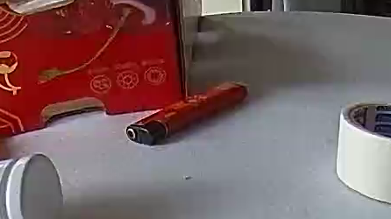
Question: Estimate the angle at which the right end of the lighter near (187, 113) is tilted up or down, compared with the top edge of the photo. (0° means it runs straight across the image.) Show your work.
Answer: Ends: right (247, 90); left (128, 140)
Result: 23° up.

